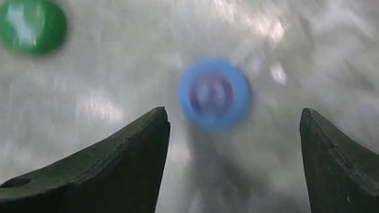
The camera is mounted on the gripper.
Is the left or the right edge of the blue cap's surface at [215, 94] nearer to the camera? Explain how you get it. Normal (right, down, forward): x=-0.27, y=0.02, z=-0.96
Result: the right edge
